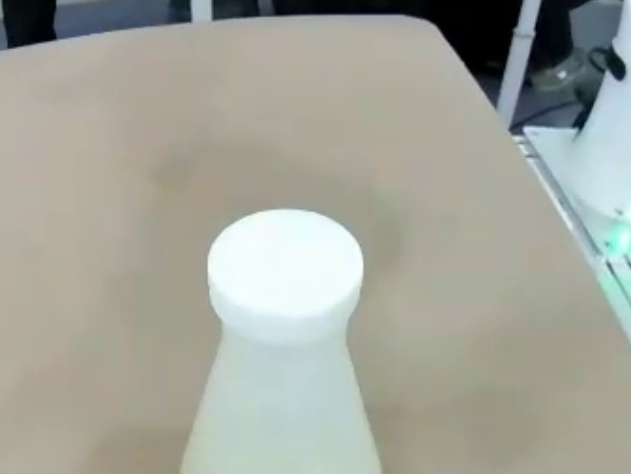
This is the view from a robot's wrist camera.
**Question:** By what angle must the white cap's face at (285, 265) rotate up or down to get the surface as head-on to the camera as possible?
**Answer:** turn it down by 43 deg

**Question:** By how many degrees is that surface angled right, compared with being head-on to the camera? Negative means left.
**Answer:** 0

